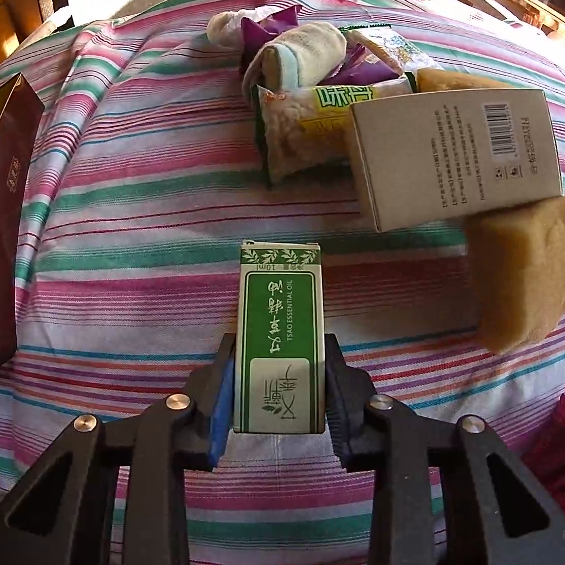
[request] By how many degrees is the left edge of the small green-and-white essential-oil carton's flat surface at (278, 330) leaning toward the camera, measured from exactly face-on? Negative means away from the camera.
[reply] -2
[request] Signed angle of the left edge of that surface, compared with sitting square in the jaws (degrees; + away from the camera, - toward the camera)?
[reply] 2
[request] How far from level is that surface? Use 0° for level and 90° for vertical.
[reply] 1 degree
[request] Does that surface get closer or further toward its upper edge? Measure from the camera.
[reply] further
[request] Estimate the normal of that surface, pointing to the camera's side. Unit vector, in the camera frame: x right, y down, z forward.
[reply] (-0.02, -0.36, -0.93)
